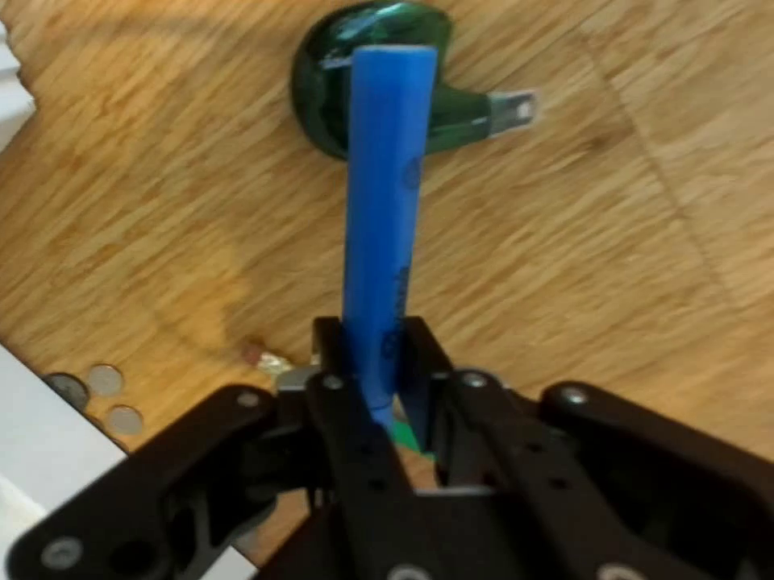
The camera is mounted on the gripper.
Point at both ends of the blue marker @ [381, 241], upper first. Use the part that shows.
[394, 45] and [368, 425]
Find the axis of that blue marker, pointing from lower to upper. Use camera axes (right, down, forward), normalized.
(0.07, -0.89, -0.44)
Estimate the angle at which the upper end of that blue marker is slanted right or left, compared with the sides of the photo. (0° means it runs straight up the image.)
4° right.
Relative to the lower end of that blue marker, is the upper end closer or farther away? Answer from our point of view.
Closer.
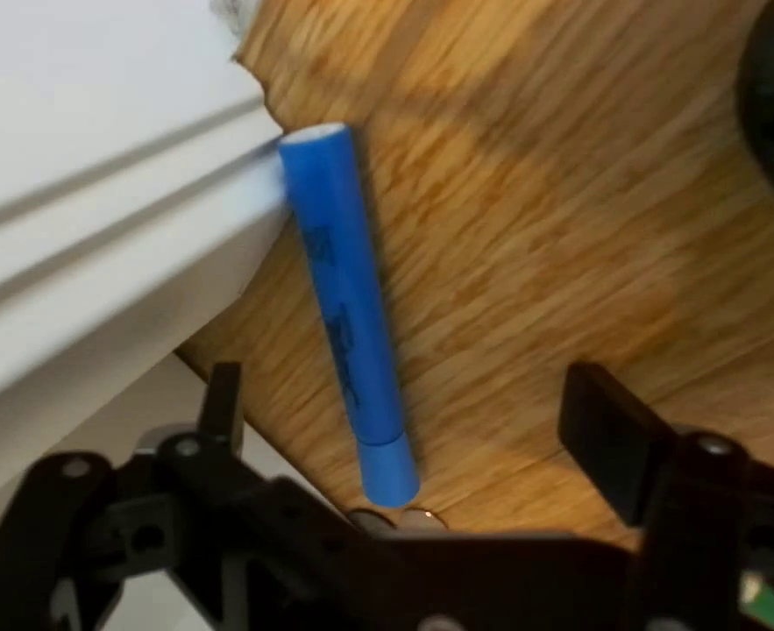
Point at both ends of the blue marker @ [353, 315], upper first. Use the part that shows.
[310, 127] and [396, 506]
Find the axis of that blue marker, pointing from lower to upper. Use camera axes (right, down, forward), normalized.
(-0.17, -0.87, -0.46)
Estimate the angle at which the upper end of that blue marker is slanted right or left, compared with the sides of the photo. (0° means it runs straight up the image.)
13° left.
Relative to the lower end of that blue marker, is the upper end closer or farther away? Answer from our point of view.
Closer.
